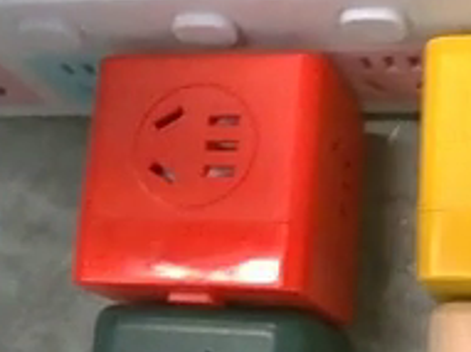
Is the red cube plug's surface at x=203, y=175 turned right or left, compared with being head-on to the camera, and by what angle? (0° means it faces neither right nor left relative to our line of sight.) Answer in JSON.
{"direction": "left", "degrees": 19}

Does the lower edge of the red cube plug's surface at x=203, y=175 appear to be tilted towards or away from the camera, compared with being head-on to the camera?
towards

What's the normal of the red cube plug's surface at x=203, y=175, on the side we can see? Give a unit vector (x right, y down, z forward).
x=-0.30, y=-0.22, z=-0.93

